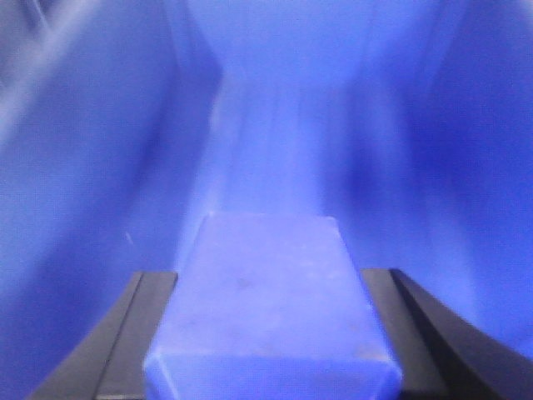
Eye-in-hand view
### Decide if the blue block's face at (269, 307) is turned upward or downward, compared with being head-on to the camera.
Up.

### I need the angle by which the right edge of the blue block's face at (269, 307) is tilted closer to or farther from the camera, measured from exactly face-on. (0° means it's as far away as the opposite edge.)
Farther by 2°.

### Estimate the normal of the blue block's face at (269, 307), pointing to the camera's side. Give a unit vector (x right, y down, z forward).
x=0.02, y=-0.91, z=-0.42

